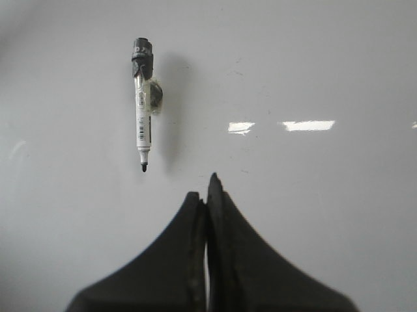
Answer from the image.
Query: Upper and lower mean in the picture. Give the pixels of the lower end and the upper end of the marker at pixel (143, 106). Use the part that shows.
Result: (143, 171) and (142, 37)
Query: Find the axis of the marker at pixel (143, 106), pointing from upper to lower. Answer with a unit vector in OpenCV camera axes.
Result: (0.01, 1.00, 0.08)
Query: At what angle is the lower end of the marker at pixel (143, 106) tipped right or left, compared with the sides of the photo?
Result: 1° right
